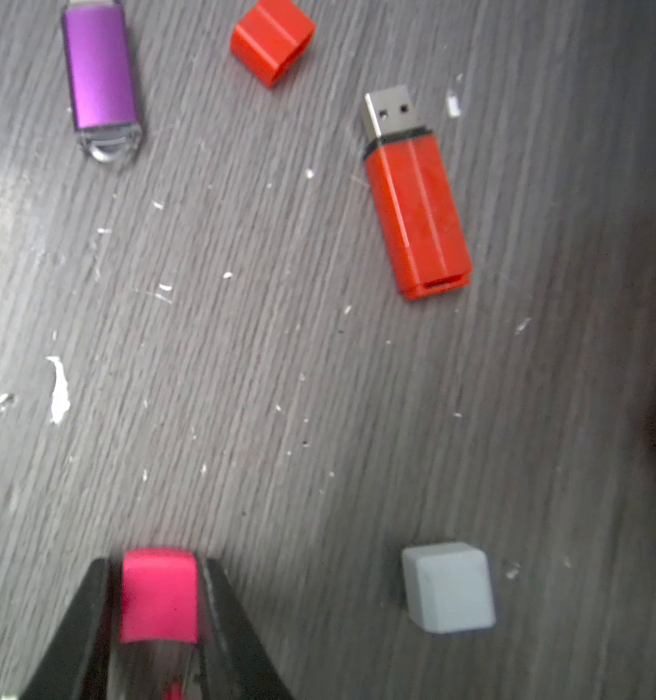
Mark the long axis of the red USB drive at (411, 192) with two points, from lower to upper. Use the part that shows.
(440, 293) and (380, 85)

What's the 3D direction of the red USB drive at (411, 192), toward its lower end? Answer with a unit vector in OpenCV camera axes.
(0.24, 0.97, -0.01)

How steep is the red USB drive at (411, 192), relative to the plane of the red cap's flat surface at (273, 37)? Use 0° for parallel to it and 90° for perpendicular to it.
2°

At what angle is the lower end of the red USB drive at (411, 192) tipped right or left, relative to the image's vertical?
16° right

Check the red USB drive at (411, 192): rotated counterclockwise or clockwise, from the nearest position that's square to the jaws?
counterclockwise

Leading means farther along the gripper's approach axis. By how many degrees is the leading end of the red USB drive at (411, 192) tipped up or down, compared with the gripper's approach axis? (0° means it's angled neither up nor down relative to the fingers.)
58° up

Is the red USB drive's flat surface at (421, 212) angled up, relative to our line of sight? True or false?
true

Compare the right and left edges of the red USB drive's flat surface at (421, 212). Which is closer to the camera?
the left edge

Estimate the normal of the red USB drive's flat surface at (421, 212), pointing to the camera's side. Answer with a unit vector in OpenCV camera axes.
(0.43, -0.08, -0.90)

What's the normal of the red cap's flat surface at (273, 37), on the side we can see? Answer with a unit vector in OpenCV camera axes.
(0.32, -0.06, -0.95)

